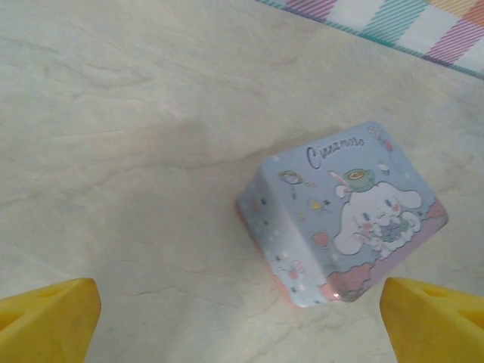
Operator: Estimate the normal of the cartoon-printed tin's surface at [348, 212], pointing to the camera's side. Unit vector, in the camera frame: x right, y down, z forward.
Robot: (0.35, -0.45, -0.82)
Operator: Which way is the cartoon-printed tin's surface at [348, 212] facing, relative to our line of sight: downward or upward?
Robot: upward
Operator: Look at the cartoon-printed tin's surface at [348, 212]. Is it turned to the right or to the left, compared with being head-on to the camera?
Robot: to the right
